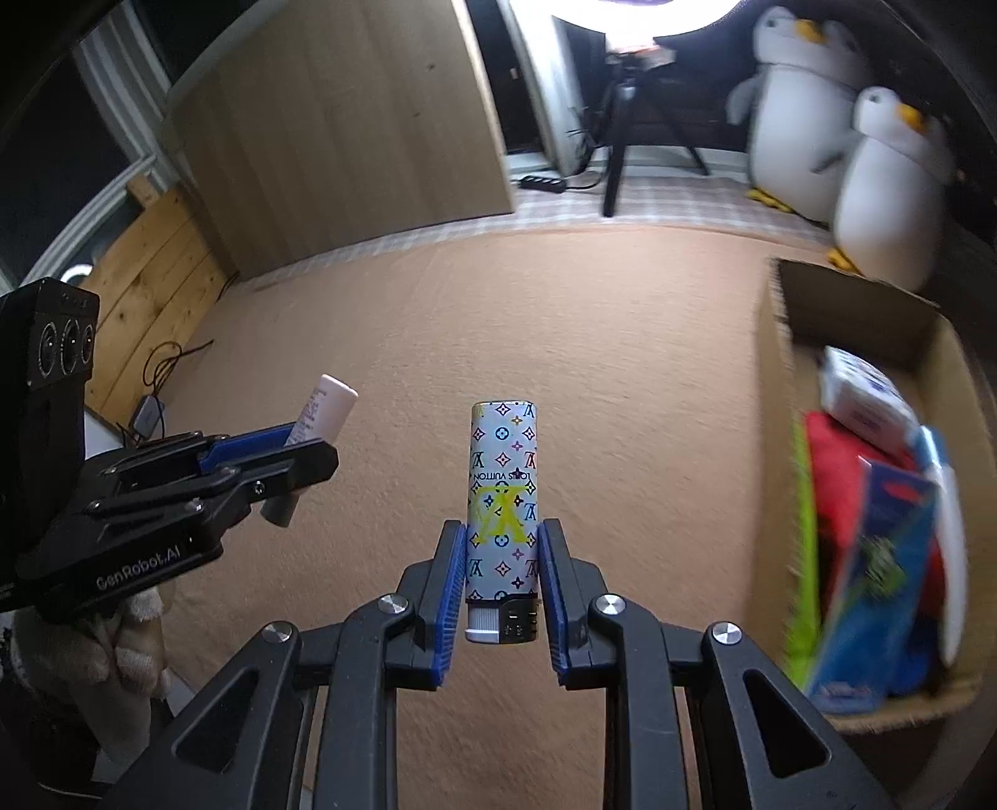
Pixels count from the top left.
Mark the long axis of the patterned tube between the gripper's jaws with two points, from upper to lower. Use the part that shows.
(498, 400) and (505, 643)

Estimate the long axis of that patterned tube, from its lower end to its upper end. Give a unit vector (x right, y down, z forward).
x=-0.03, y=-0.90, z=0.43

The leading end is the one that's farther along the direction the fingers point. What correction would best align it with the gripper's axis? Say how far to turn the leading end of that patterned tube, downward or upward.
turn it down by 53 deg

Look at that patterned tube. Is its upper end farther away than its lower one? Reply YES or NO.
YES

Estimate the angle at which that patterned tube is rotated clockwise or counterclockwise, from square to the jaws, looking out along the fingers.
CCW by 2 deg

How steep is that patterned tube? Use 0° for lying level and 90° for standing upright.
9 deg

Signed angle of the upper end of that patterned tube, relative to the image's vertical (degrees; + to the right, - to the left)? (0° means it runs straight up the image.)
-2

